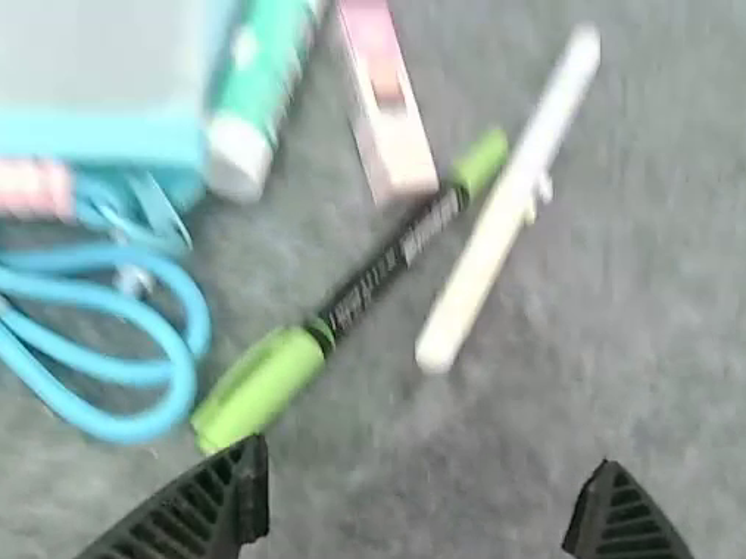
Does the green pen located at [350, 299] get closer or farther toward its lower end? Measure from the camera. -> Closer.
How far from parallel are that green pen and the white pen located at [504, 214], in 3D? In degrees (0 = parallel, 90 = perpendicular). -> 14°.
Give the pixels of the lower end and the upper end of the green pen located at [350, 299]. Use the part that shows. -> [199, 451] and [509, 139]
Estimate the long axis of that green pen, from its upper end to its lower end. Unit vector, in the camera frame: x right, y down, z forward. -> x=-0.61, y=0.61, z=-0.51
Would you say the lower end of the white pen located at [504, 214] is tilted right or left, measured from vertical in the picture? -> Left.
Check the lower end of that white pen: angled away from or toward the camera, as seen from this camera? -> Toward.
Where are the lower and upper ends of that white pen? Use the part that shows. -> [426, 374] and [596, 25]
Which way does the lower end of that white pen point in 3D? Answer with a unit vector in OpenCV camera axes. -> x=-0.43, y=0.77, z=-0.48
